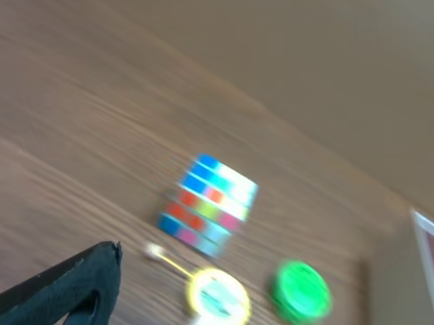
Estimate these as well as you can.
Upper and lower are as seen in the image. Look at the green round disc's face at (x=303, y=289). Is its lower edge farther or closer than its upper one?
Closer
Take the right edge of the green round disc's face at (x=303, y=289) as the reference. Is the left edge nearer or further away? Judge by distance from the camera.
Nearer
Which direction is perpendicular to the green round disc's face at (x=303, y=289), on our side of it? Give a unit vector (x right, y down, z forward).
[0.37, -0.68, -0.63]
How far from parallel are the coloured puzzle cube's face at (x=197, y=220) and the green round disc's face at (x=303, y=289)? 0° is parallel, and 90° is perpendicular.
87°
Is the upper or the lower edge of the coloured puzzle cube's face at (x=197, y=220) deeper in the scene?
Lower
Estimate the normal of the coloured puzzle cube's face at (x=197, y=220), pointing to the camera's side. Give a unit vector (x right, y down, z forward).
[-0.34, 0.49, -0.80]
